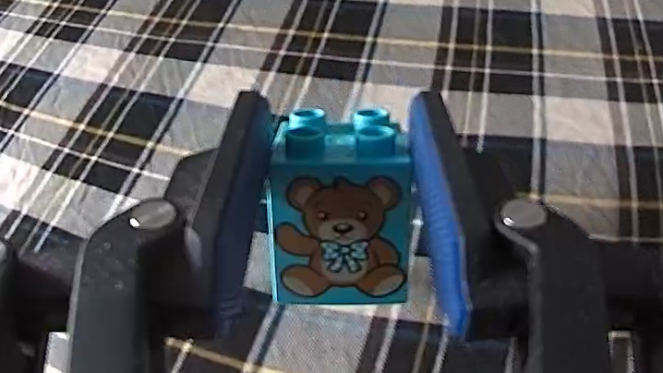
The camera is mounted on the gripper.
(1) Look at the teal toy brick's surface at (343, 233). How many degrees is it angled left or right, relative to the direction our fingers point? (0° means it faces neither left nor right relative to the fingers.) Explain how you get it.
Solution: Normal (right, down, forward): (-0.05, 0.43, -0.90)
Fingers: (0.00, -0.61, 0.79)
Result: left by 3°
